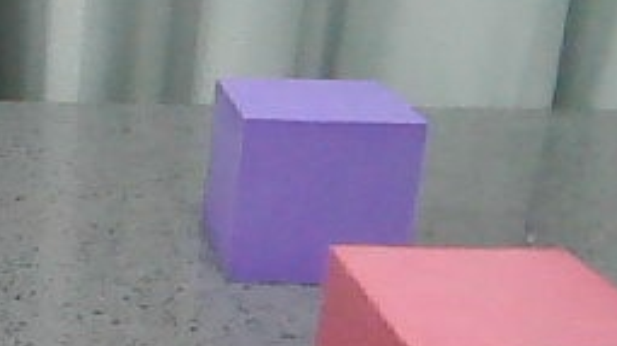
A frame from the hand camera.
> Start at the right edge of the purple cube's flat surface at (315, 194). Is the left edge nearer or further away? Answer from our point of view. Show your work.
Normal (right, down, forward): x=0.21, y=0.30, z=-0.93
Result: Nearer.
